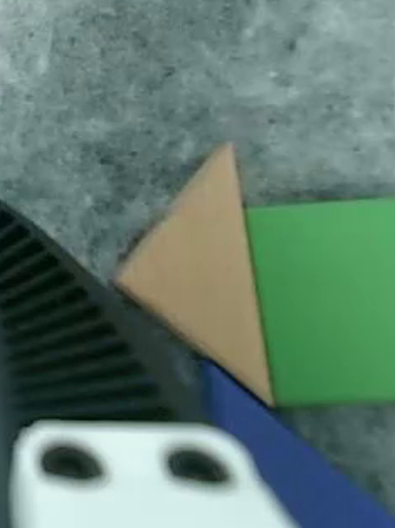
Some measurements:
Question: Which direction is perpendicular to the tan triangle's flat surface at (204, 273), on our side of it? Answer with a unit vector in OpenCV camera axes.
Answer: (0.27, -0.06, -0.96)

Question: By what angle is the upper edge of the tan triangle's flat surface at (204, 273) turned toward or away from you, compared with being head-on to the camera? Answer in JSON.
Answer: {"direction": "away", "degrees": 3}

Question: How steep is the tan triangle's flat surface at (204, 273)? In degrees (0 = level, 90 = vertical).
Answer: 2 degrees

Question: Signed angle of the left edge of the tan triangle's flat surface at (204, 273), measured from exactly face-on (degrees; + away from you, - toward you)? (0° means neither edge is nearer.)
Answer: -16

